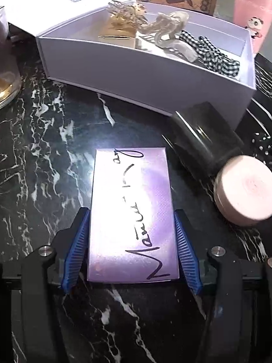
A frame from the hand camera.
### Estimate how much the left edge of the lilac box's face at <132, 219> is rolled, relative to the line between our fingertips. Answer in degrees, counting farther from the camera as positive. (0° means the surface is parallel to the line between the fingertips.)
-1

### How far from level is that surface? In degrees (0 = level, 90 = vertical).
1 degree

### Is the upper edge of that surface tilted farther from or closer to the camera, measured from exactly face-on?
farther

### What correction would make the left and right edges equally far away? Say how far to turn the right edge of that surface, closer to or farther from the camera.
turn it 3 degrees closer to the camera

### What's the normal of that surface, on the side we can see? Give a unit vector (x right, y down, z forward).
(0.06, -0.46, -0.88)

